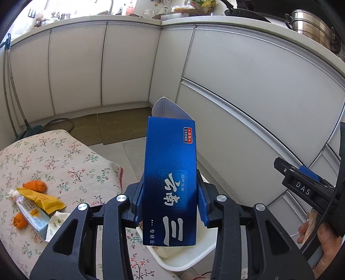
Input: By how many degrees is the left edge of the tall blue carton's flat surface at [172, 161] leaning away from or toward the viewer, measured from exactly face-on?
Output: 7° toward.
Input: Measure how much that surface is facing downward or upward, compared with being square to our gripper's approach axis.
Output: 32° up.
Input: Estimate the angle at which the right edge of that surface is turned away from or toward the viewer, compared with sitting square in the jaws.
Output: 6° away.
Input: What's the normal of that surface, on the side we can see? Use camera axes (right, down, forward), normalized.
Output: (0.12, -0.29, -0.95)
